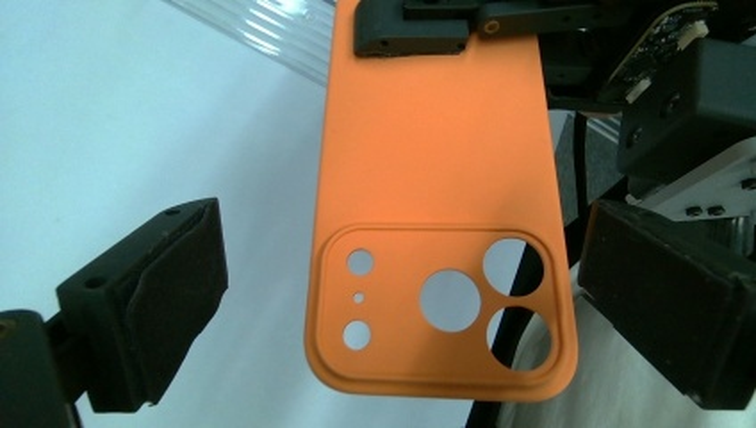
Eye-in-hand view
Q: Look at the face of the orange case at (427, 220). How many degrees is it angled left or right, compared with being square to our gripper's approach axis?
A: 5° left
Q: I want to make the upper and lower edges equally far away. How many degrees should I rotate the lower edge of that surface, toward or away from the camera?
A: turn it 19° away from the camera
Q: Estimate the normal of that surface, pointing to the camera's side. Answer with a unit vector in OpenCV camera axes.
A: [-0.07, -0.34, -0.94]
